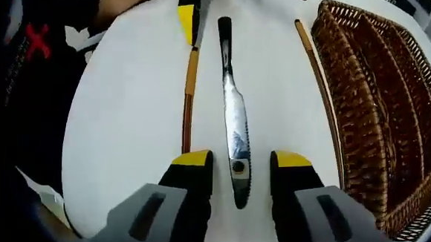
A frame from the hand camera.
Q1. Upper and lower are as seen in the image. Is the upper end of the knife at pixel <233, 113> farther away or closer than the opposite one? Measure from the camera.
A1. farther away

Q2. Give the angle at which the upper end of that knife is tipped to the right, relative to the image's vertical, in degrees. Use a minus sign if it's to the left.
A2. -7

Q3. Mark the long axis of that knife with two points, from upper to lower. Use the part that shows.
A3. <223, 17> and <246, 208>

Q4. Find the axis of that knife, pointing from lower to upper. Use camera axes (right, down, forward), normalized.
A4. x=-0.06, y=-0.95, z=0.30

